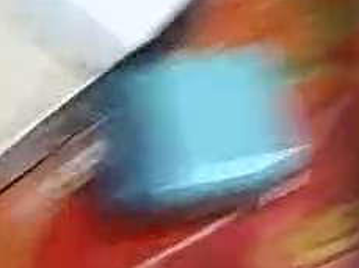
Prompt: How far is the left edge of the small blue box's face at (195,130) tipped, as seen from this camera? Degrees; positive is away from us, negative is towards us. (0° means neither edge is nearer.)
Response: -4

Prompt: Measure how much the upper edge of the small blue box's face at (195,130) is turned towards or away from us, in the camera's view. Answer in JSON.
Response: {"direction": "away", "degrees": 22}

